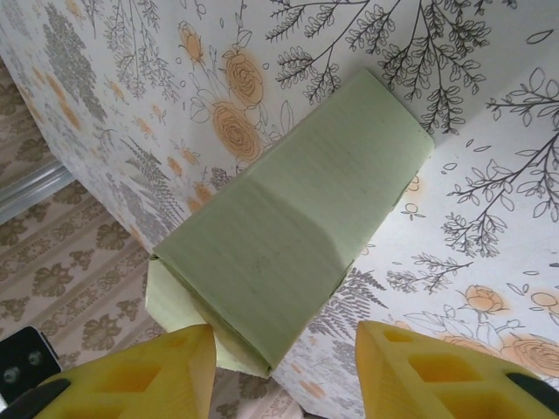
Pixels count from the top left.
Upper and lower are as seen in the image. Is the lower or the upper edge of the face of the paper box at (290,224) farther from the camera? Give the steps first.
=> Normal (right, down, forward): (0.33, -0.31, -0.89)
Result: Upper.
